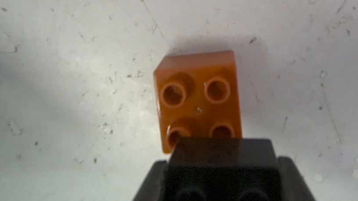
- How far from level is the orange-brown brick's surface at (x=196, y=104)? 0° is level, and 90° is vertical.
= 12 degrees
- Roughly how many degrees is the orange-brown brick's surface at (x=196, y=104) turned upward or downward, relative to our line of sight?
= 11 degrees downward
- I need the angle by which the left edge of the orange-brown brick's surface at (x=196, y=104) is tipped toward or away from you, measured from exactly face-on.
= 3 degrees away from me
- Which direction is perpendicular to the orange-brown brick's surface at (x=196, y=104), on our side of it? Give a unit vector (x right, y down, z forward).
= x=-0.11, y=0.18, z=-0.98
